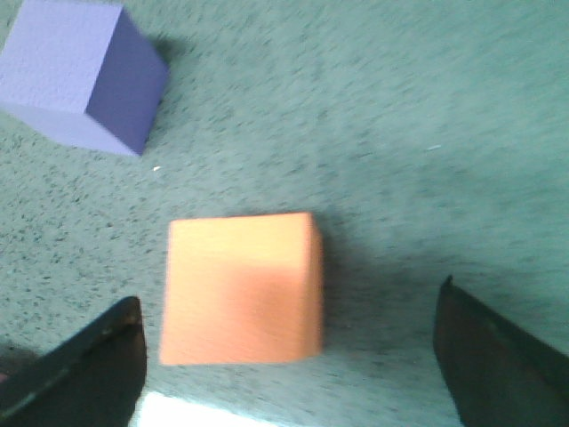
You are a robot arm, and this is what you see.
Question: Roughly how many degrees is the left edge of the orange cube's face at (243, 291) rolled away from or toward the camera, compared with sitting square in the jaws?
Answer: away from the camera by 7 deg

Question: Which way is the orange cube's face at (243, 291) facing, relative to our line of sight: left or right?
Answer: left

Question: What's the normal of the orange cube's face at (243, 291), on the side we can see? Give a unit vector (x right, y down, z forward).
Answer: x=-0.15, y=-0.23, z=-0.96

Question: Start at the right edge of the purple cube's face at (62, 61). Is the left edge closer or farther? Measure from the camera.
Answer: farther

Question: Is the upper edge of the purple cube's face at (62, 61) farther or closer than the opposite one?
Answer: farther

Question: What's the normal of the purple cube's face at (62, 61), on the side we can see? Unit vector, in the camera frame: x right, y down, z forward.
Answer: x=-0.17, y=-0.22, z=-0.96

